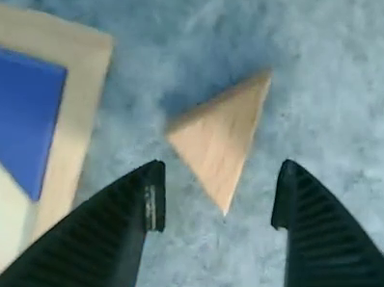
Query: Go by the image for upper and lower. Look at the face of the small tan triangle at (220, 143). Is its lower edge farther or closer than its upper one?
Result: farther
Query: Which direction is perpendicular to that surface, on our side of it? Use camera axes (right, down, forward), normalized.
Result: (-0.02, 0.53, -0.85)
